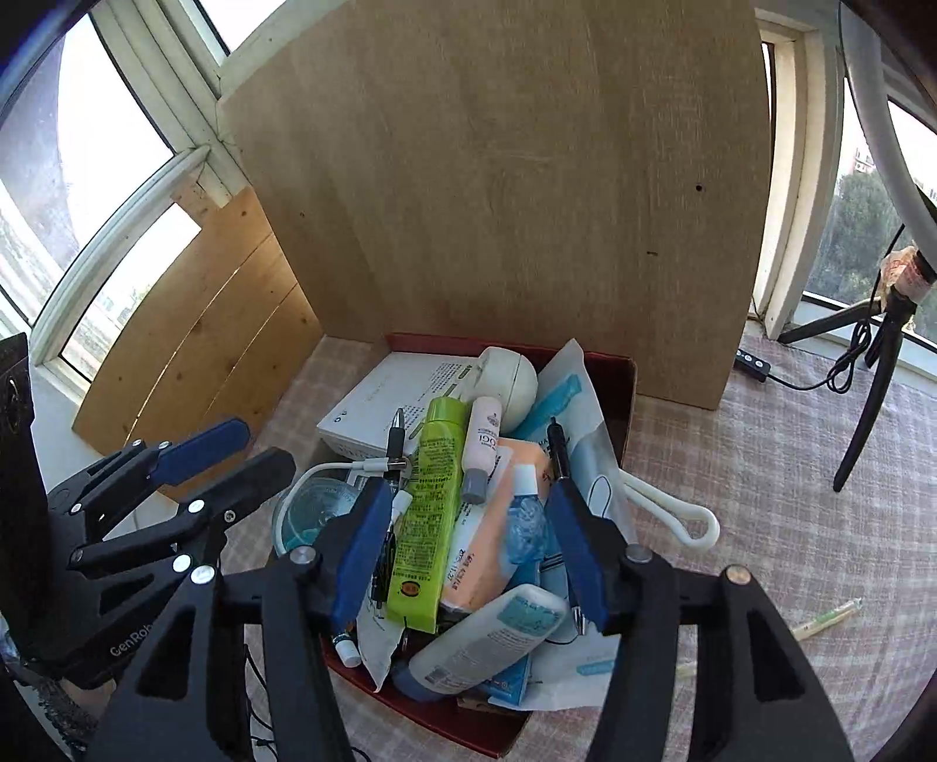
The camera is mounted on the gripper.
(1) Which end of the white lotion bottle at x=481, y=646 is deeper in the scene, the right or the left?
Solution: left
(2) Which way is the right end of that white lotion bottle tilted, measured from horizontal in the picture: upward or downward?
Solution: up
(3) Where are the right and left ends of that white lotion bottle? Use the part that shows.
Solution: x=556, y=589 and x=401, y=694
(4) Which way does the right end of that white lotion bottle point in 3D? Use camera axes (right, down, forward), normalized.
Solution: (0.59, -0.78, -0.19)
